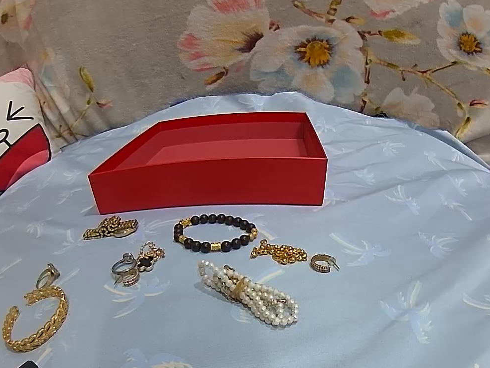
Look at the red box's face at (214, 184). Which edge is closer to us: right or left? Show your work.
Normal (right, down, forward): [-0.09, 0.40, -0.91]
Result: right
